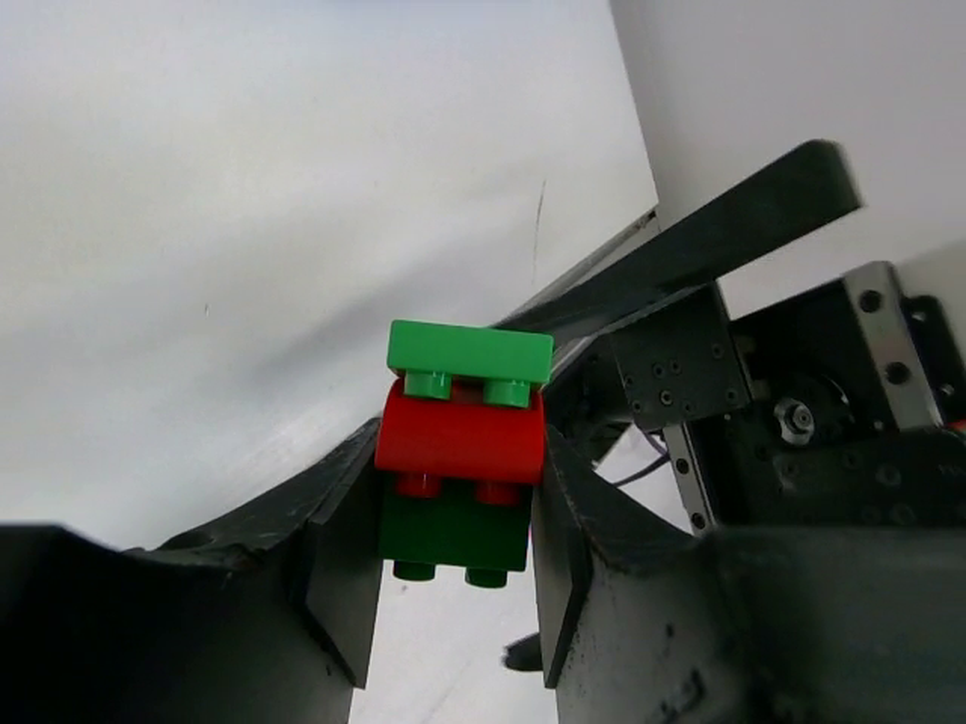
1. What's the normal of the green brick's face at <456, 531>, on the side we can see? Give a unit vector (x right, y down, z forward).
(0.00, -0.06, -1.00)
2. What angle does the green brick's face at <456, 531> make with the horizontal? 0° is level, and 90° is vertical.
47 deg
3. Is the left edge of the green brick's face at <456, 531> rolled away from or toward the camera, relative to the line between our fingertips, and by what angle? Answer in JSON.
{"direction": "none", "degrees": 0}
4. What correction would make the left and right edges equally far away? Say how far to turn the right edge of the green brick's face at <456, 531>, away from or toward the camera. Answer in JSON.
{"turn": "away", "degrees": 2}
